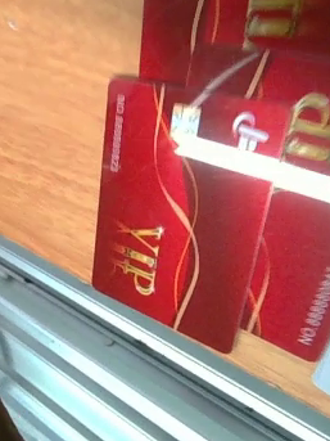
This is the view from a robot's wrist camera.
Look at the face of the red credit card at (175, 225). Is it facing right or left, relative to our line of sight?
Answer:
left
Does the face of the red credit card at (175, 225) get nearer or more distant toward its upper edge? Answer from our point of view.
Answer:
nearer
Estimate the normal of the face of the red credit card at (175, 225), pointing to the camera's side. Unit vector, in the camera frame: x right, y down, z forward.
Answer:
(-0.47, 0.35, -0.81)
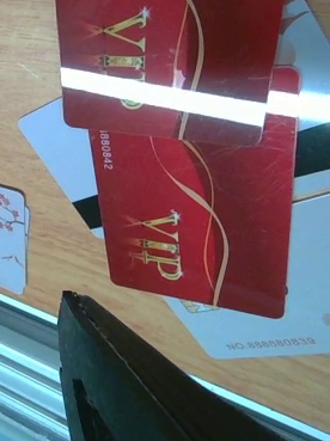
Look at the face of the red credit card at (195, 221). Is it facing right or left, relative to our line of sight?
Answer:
left
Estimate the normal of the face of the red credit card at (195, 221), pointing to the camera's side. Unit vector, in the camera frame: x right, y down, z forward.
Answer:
(-0.21, 0.61, -0.77)
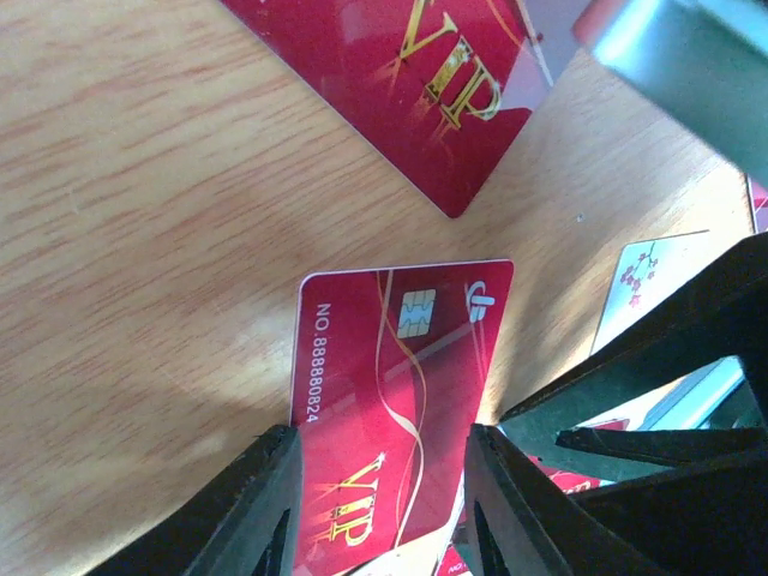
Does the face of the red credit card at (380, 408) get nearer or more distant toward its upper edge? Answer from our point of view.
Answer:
nearer
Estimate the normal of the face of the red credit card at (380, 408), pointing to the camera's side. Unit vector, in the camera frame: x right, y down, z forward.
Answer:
(0.52, 0.39, -0.76)
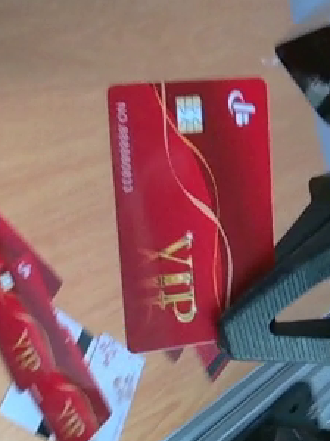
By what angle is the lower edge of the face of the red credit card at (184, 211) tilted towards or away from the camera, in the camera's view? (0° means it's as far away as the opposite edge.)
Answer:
3 degrees away
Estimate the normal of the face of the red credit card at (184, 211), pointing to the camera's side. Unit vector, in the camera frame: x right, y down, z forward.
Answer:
(0.33, 0.06, -0.94)
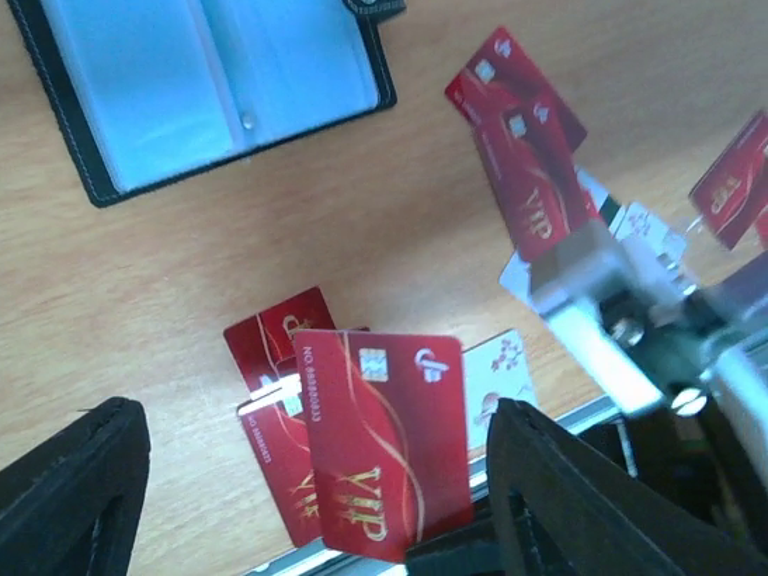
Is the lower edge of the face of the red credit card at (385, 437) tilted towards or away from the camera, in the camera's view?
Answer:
away
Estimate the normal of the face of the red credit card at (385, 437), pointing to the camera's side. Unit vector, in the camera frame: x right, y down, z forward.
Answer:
(-0.27, 0.33, -0.91)
